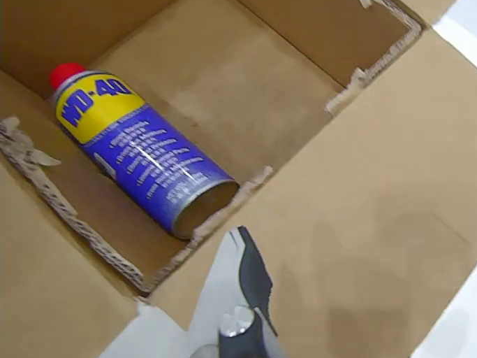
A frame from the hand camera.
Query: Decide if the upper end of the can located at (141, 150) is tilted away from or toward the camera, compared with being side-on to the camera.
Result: away
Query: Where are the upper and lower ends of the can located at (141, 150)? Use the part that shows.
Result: (60, 65) and (212, 219)
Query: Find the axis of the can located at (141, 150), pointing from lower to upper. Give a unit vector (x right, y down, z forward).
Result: x=-0.63, y=-0.65, z=0.42
